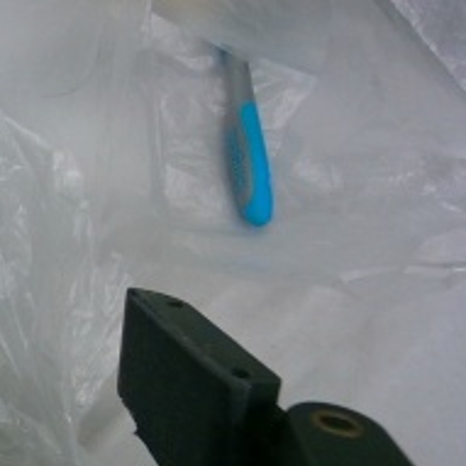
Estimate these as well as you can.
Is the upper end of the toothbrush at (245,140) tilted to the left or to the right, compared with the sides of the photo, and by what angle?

left by 7°

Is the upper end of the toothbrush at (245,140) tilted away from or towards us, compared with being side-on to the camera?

away

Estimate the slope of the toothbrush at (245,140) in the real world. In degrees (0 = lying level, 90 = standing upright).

3°

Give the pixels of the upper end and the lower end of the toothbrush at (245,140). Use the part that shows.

(233,49) and (256,226)

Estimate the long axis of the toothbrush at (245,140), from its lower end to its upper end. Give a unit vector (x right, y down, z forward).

x=-0.08, y=-0.78, z=0.62

